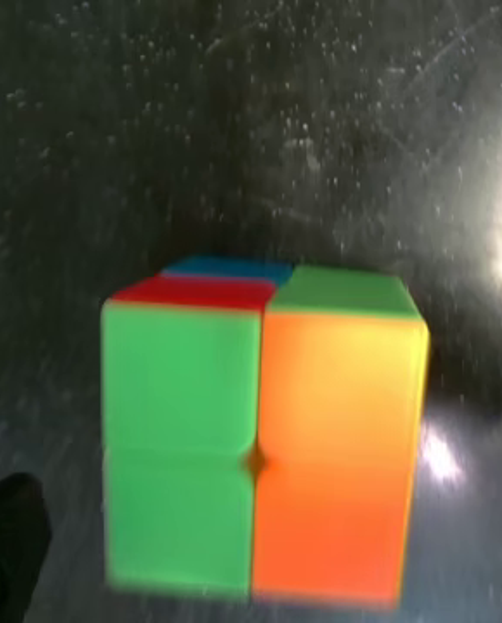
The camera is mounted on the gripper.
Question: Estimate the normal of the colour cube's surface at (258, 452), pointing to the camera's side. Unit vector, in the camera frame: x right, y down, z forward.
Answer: (-0.16, 0.18, -0.97)

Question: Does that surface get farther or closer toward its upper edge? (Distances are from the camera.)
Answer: Closer

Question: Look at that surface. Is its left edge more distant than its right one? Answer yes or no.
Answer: Yes

